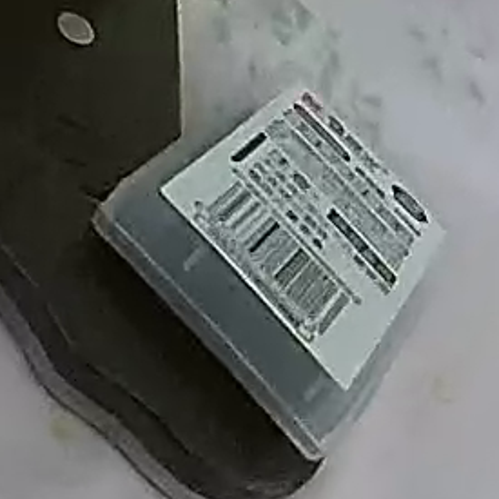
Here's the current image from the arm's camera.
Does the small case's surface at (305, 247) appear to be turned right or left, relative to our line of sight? Right.
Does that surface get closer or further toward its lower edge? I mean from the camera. Closer.
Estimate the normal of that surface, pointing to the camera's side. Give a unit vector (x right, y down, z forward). (0.61, -0.63, -0.48)
